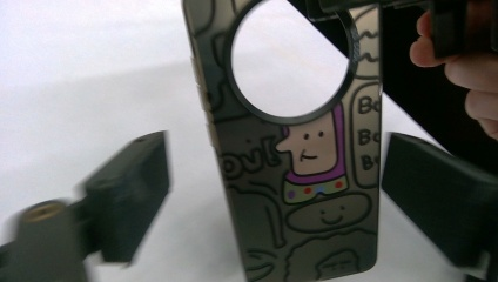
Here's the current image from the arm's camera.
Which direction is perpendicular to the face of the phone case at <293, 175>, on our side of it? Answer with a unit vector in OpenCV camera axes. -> (0.09, 0.33, -0.94)
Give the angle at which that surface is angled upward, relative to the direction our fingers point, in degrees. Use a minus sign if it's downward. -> -2
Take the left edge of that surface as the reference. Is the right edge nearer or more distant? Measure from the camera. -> more distant
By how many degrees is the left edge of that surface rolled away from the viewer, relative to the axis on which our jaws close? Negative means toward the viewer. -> -5
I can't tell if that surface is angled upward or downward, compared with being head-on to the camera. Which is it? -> downward
